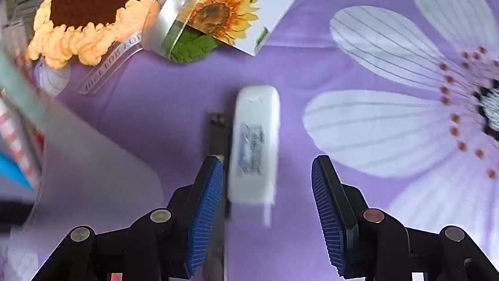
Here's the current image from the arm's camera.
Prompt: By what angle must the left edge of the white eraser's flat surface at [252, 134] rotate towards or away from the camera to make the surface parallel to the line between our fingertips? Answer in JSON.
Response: {"turn": "towards", "degrees": 9}

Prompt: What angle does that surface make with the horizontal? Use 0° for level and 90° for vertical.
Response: 5 deg

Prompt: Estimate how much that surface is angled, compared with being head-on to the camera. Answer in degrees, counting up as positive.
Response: 18

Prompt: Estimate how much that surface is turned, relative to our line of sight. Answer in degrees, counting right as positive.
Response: -13

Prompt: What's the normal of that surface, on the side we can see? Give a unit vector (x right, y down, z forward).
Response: x=-0.22, y=-0.29, z=-0.93

